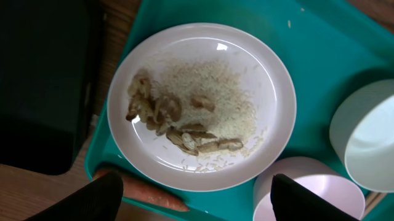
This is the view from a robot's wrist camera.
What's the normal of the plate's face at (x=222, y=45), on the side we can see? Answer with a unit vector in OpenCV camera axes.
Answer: (0.01, 0.43, -0.90)
